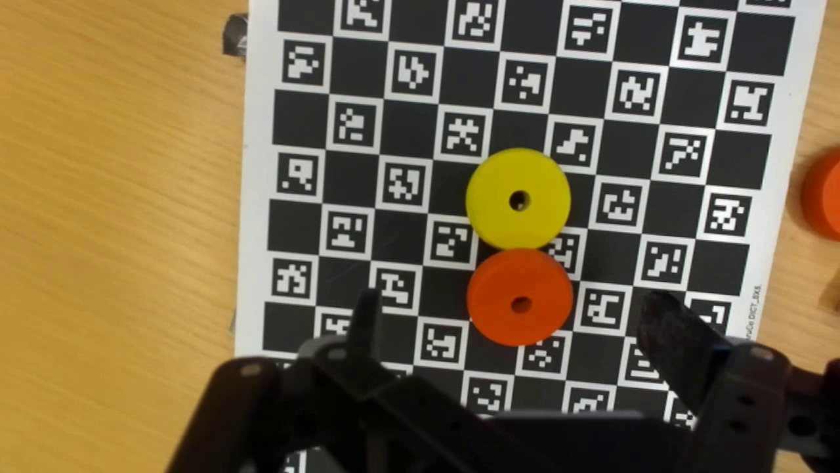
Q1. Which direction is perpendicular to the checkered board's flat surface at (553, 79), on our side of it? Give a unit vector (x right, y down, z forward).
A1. [-0.04, 0.13, -0.99]

